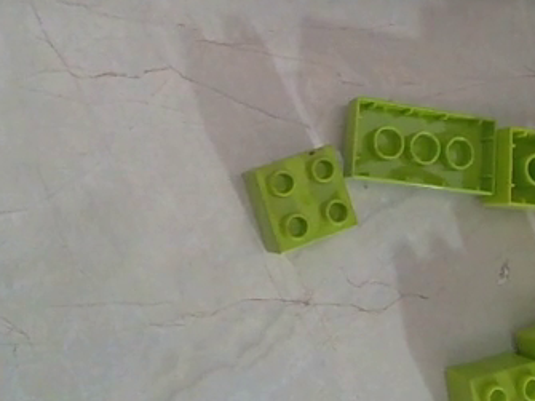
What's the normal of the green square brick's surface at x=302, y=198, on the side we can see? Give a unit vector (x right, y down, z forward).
(0.19, -0.03, -0.98)
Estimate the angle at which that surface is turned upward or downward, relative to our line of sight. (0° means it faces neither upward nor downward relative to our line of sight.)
2° upward
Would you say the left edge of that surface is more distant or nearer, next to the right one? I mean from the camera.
nearer
